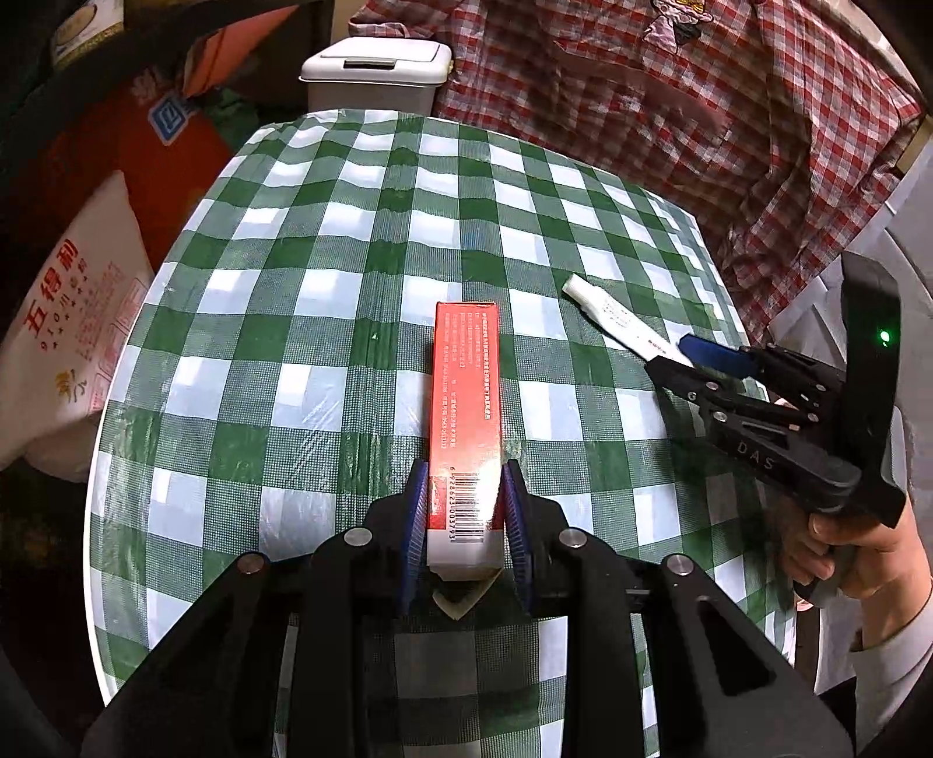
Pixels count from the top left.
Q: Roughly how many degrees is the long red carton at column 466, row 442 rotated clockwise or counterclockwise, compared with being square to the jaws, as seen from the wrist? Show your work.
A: Ends: upper column 470, row 302; lower column 462, row 580
Axis, lower to upper (right, down, forward): (0.03, -0.89, 0.45)
Fingers: (-0.01, -0.26, 0.96)
Result: 2° clockwise
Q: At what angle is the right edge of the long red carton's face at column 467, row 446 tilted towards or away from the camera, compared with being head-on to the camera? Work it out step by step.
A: Normal (right, down, forward): (0.09, -0.44, -0.89)
Result: 6° away
